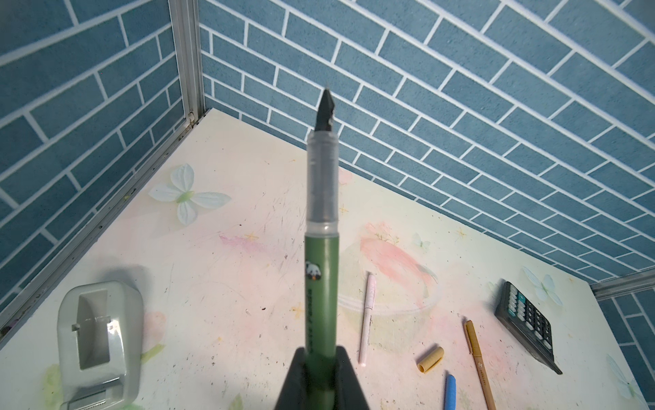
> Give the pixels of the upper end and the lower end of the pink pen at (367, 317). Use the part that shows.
(373, 273) and (361, 366)
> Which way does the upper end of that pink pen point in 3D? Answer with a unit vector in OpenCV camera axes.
x=0.24, y=-0.71, z=0.66
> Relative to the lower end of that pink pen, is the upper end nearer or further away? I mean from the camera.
further away
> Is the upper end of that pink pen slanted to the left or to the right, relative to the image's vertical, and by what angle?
7° to the right
